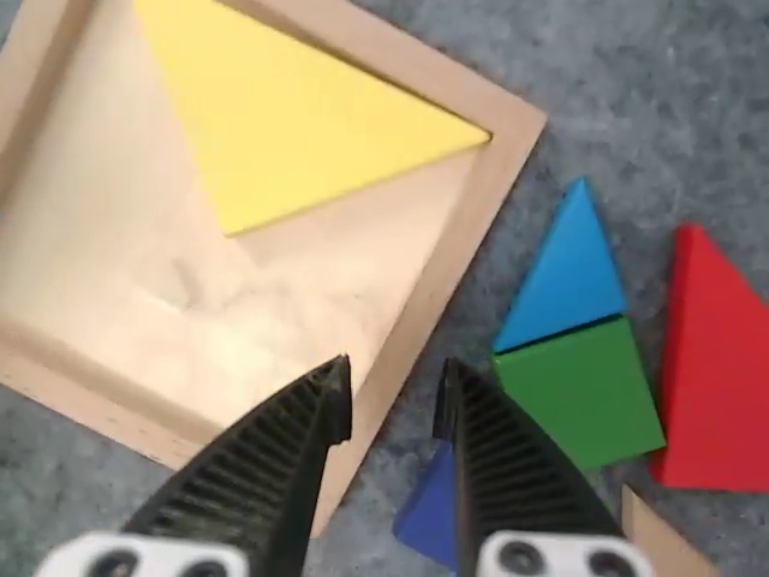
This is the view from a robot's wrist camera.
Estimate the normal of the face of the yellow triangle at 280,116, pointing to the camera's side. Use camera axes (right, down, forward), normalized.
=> [-0.03, -0.01, -1.00]
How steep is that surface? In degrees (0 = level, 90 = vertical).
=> 6 degrees
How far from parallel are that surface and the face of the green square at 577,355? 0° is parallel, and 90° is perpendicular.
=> 10 degrees
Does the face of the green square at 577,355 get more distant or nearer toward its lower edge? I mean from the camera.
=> more distant
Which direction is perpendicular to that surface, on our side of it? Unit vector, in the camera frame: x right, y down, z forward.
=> [-0.05, 0.15, -0.99]
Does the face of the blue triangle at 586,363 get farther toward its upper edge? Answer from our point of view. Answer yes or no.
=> no
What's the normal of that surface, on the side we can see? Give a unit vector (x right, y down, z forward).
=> [-0.05, 0.16, -0.99]
